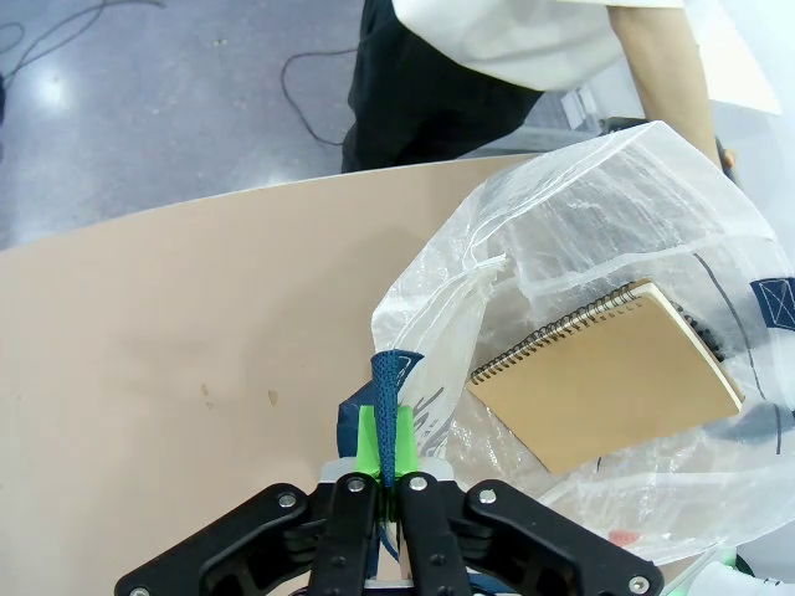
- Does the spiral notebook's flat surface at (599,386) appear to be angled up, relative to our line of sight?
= Nope.
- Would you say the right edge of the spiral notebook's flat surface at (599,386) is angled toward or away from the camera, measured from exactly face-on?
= Toward.
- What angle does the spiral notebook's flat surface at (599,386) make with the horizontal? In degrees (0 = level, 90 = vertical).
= 74°.
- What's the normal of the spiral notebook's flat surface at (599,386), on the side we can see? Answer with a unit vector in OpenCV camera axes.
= x=-0.55, y=0.61, z=-0.57
